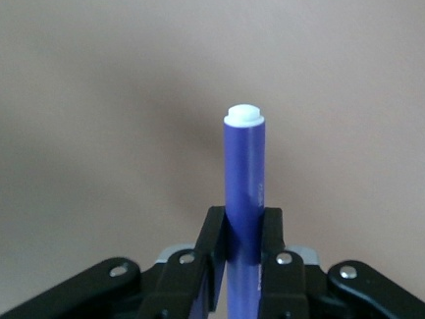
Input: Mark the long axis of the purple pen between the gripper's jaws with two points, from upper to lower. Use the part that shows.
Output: (244, 104) and (244, 318)
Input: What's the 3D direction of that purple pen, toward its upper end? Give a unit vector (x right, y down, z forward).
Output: x=-0.03, y=-0.94, z=-0.35
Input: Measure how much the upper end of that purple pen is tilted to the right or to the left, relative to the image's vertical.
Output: 0°
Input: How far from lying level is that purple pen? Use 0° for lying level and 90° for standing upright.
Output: 1°
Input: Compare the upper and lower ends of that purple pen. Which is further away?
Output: the lower end
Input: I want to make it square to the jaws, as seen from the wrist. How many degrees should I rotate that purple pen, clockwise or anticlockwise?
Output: turn it anticlockwise by 2°
